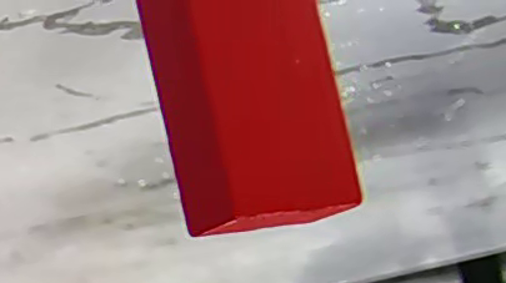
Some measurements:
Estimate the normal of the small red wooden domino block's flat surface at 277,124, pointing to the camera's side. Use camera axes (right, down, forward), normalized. x=0.70, y=-0.34, z=-0.63
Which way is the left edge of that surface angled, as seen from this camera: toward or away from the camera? toward
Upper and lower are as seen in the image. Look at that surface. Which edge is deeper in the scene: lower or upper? upper
